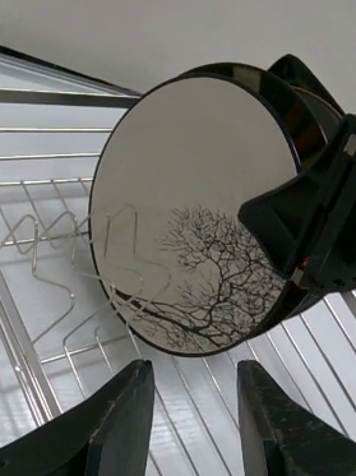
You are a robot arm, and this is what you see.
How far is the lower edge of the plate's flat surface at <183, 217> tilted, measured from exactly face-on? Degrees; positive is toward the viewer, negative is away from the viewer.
4
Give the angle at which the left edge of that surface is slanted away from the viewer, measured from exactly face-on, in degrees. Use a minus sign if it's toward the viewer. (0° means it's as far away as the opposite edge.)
36
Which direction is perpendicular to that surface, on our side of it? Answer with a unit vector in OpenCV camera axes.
x=-0.60, y=-0.02, z=-0.80
